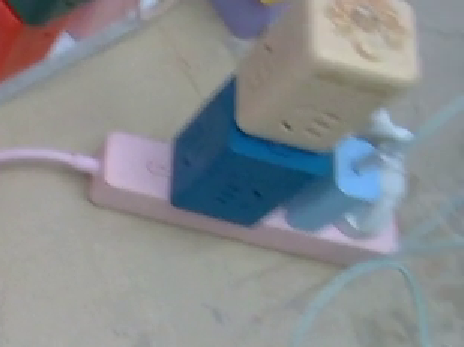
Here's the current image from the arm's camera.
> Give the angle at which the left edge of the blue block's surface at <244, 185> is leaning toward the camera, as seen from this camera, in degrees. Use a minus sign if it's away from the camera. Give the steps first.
Normal (right, down, forward): [0.03, 0.79, -0.62]
Result: 3
